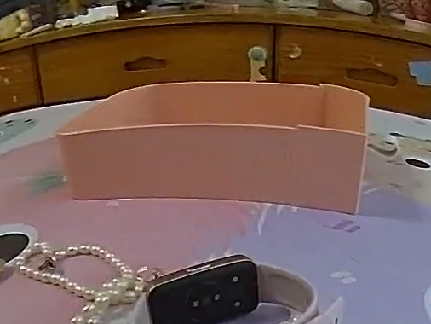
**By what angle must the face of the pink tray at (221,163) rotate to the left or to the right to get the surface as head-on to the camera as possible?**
turn it to the right by 15°

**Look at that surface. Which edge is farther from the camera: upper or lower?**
the lower edge

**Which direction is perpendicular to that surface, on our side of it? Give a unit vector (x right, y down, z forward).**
[-0.25, 0.35, -0.90]

